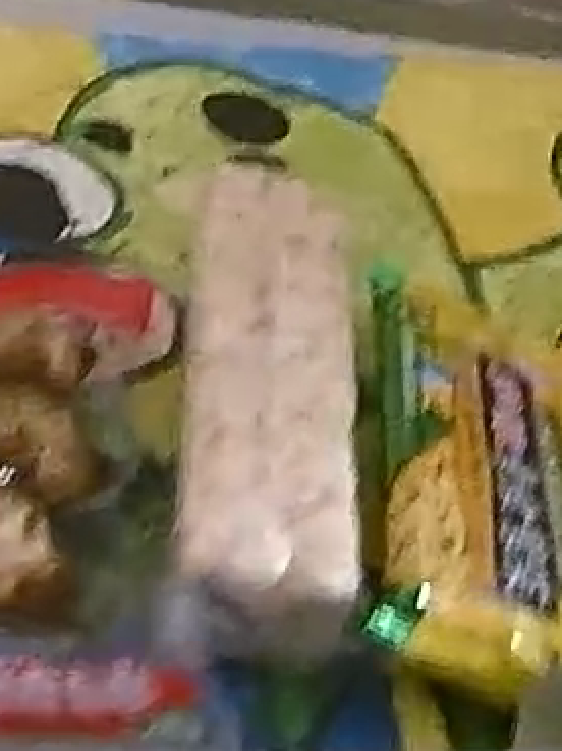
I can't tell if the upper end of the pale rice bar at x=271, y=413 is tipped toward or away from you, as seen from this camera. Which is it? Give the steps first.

Ends: upper x=275, y=162; lower x=266, y=664
Axis, lower to upper (right, down, forward): (0.01, -0.69, 0.72)
Result: away

